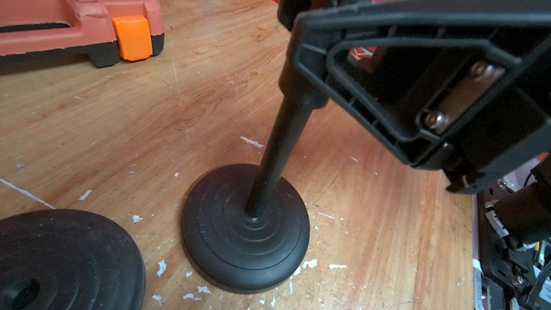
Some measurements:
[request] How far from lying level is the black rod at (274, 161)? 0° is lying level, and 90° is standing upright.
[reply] 89 degrees
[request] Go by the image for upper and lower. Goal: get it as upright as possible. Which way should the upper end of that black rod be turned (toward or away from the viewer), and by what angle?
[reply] 0 degrees
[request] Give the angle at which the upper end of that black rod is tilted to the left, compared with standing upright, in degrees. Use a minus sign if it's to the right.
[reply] -1
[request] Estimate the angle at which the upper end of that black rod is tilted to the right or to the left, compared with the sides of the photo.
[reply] 23 degrees to the right
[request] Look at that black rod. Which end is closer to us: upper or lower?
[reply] the upper end
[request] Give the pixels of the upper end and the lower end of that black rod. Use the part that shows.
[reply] (300, 101) and (250, 217)
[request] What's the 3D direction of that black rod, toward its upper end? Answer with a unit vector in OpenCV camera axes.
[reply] (0.30, -0.65, -0.70)
